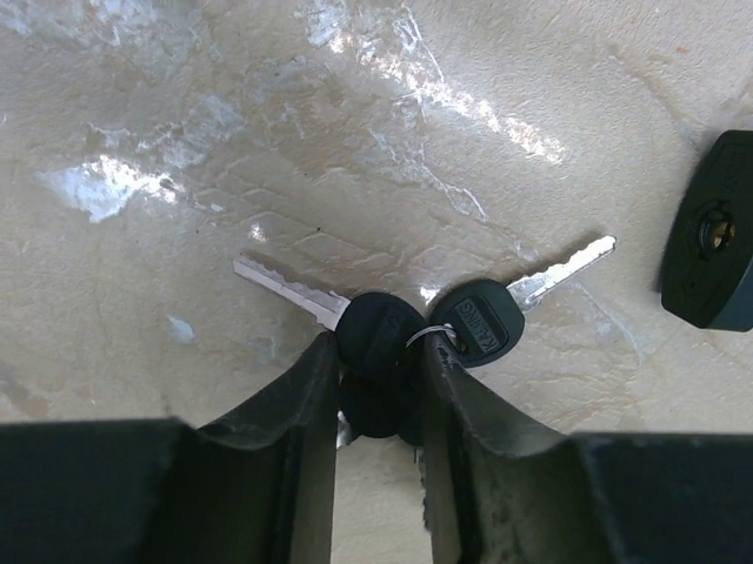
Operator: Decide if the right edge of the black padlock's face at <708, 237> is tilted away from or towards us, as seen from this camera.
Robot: Towards.
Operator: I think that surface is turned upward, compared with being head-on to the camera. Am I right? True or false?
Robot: True.
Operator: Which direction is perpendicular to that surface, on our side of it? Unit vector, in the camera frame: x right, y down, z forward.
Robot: (-0.98, -0.07, -0.17)
